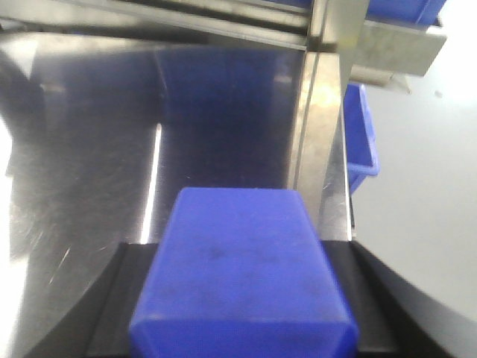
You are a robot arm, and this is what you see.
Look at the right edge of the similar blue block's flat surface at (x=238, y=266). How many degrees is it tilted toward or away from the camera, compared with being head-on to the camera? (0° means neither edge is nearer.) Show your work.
Normal (right, down, forward): x=-0.03, y=-0.91, z=-0.42
Result: toward the camera by 2°
